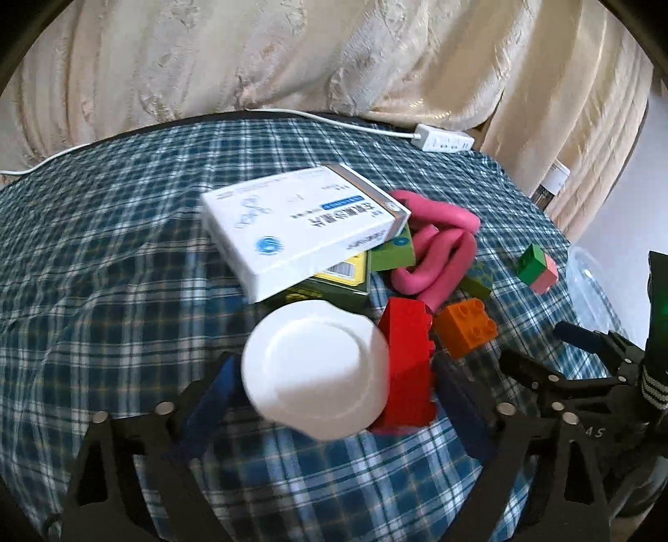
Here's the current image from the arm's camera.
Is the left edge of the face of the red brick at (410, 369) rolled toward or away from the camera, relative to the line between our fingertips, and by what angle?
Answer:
toward the camera by 5°
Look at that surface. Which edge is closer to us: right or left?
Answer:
the left edge
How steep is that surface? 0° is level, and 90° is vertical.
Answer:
6°
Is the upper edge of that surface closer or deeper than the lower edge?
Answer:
deeper
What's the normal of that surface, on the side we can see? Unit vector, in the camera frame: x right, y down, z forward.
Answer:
(0.10, -0.64, -0.76)
